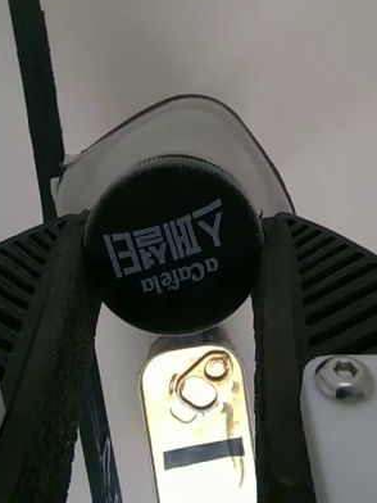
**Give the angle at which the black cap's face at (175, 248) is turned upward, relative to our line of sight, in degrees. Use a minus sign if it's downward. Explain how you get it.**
Normal (right, down, forward): [-0.01, 0.29, -0.96]
Result: -16

